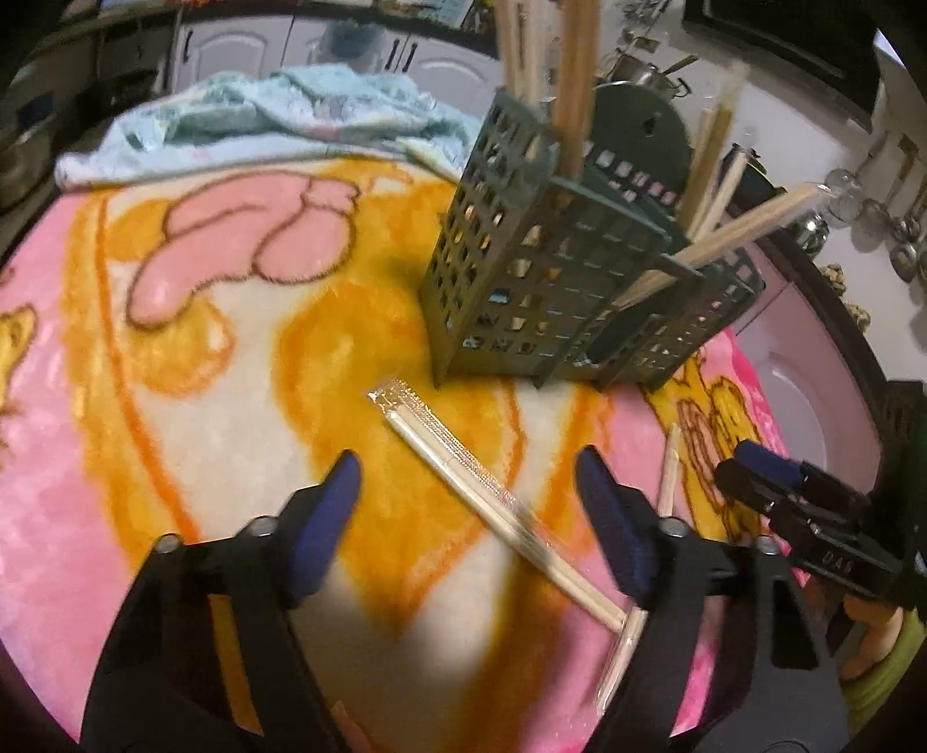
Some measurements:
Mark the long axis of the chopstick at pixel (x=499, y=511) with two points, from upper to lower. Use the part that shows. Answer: (x=382, y=382) and (x=622, y=628)
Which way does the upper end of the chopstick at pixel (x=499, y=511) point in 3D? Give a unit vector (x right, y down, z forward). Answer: x=-0.67, y=-0.71, z=0.19
